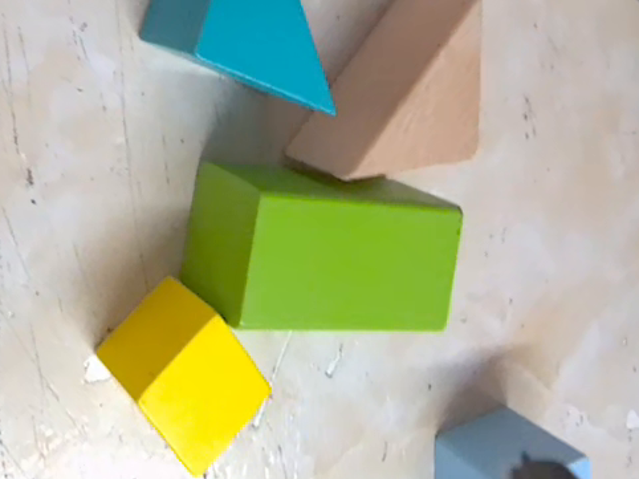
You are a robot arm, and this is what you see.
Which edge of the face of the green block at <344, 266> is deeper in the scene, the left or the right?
Right.

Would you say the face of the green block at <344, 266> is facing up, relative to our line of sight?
Nope.

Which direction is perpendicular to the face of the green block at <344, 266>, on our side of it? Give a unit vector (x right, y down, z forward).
x=0.56, y=0.28, z=-0.77

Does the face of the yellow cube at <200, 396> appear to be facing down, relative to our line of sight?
Yep.

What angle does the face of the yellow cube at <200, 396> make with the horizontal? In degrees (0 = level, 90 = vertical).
2°.

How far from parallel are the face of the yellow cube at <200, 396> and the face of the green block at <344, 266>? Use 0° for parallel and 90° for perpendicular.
1°.

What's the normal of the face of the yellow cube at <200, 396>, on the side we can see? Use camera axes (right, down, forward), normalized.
x=0.55, y=0.28, z=-0.79

